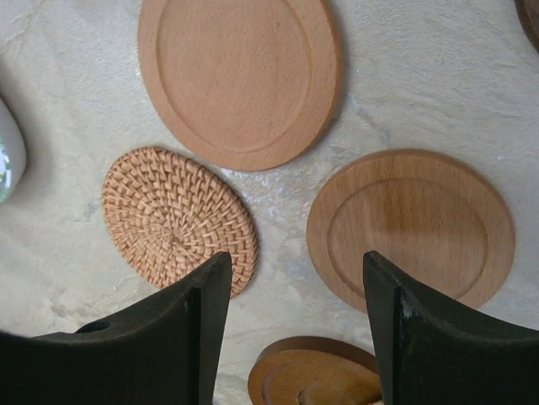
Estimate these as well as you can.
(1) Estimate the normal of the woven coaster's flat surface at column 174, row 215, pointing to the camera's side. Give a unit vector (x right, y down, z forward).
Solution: x=-0.37, y=0.43, z=-0.82
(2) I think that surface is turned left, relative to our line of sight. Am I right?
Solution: Yes
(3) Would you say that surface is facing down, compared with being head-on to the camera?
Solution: Yes
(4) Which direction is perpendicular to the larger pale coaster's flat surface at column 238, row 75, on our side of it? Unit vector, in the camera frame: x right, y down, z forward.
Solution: x=-0.38, y=0.43, z=-0.82
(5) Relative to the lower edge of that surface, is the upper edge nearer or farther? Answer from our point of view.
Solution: Nearer
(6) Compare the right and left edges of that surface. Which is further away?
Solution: Left
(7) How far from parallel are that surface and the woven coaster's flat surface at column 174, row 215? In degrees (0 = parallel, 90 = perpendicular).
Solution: 0 degrees
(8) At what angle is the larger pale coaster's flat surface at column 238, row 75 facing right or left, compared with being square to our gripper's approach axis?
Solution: 19 degrees left
